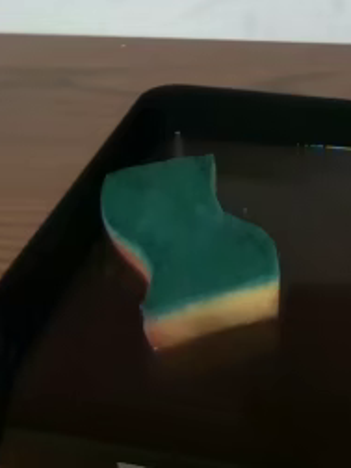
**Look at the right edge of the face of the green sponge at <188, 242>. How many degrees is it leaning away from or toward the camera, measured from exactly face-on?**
7° toward

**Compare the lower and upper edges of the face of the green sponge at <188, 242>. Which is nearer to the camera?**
lower

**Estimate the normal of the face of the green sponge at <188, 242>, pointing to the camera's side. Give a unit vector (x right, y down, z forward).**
[-0.09, -0.74, -0.67]

